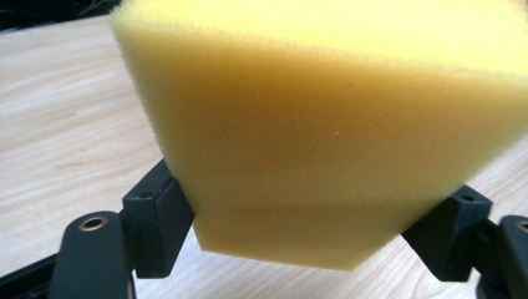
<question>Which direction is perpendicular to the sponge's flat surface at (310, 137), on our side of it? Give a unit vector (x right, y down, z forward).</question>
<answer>(-0.14, 0.78, -0.62)</answer>
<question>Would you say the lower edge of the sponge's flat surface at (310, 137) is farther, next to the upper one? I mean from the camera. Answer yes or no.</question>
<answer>Yes</answer>
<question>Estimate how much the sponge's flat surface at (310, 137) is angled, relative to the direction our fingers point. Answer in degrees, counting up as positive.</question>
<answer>-34</answer>
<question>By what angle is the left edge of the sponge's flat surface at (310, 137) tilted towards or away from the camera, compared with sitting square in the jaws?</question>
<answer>Away from the camera by 8 degrees</answer>
